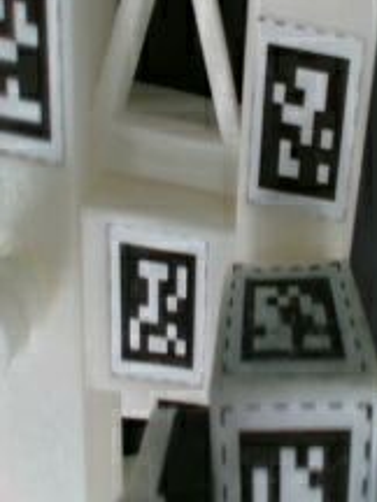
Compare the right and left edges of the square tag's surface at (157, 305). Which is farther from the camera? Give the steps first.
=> Normal (right, down, forward): x=-0.18, y=0.37, z=-0.91
Result: Left
